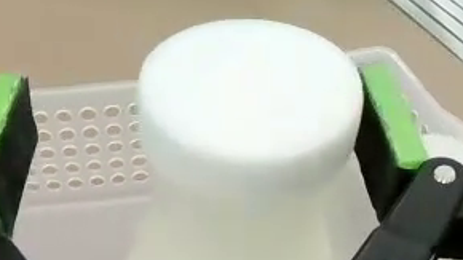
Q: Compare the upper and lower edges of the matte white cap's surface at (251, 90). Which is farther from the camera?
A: The upper edge.
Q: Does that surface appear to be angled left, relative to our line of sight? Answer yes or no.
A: No.
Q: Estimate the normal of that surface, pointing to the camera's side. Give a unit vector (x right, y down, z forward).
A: x=0.10, y=-0.70, z=-0.71
